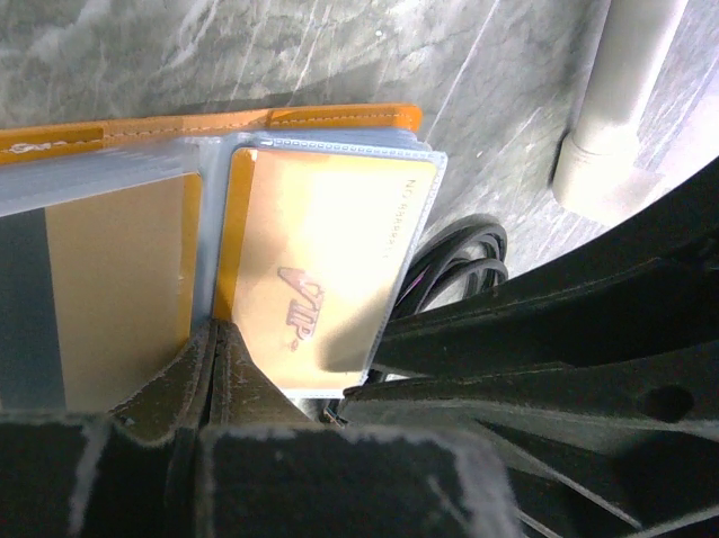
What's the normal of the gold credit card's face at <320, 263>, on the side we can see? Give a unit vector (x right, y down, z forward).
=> [0.30, 0.58, -0.76]
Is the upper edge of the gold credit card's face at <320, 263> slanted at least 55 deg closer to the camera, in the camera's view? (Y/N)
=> N
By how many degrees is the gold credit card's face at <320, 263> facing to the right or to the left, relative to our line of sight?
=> 17 deg to the right
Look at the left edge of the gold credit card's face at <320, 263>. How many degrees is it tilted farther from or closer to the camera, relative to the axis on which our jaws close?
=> 7 deg closer to the camera
